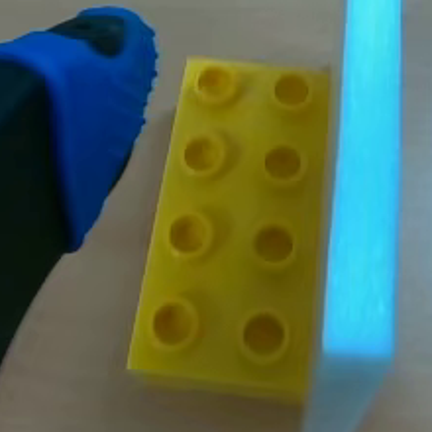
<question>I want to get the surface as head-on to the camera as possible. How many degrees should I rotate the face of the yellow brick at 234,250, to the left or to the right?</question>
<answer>turn it right by 6 deg</answer>
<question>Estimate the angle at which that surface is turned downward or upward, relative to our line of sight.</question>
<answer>up by 16 deg</answer>
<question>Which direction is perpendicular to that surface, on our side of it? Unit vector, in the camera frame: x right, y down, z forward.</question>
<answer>[-0.12, -0.32, -0.94]</answer>
